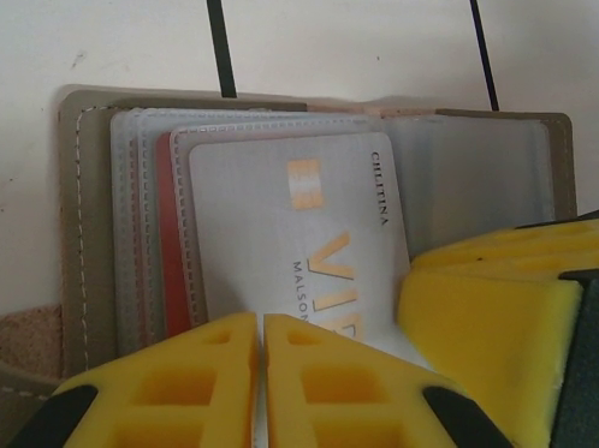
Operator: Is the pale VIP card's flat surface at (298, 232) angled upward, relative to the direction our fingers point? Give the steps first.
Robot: Normal (right, down, forward): [0.54, -0.02, -0.84]
Fingers: [-0.08, -0.56, 0.83]
Result: yes
